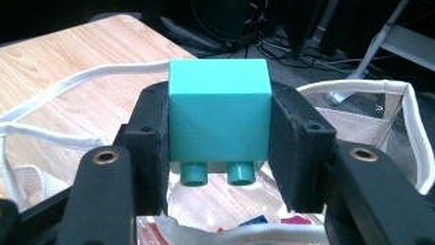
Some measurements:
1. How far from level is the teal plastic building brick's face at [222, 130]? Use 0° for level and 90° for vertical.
60°
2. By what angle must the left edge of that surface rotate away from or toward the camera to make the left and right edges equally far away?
turn it 7° away from the camera
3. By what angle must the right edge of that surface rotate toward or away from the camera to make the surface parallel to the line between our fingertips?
0°
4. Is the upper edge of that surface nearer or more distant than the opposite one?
nearer
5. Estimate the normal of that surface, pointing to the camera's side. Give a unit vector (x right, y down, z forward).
x=0.09, y=0.27, z=-0.96
